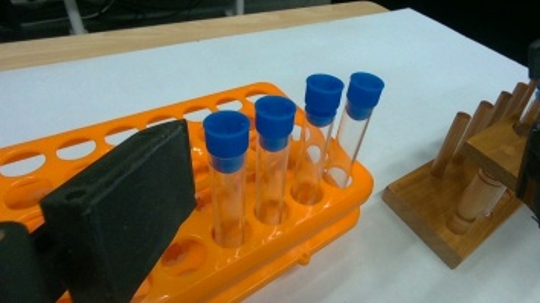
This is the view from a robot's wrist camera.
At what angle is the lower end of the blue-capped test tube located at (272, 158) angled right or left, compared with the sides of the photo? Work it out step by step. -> Ends: lower (267, 224); upper (277, 96)
Result: Left by 5°.
